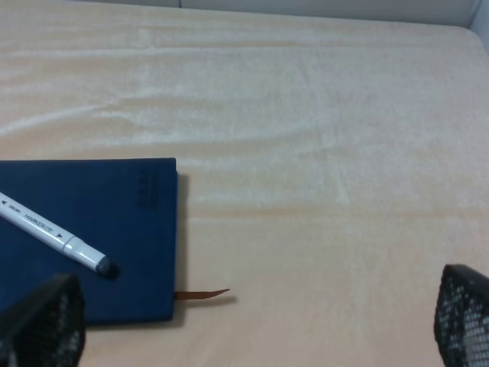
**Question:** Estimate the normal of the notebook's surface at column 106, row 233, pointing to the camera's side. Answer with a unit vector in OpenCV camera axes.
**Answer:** [0.06, -0.60, -0.79]

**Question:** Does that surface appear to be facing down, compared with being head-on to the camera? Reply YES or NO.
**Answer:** NO

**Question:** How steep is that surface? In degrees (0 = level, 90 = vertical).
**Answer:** 1 degree

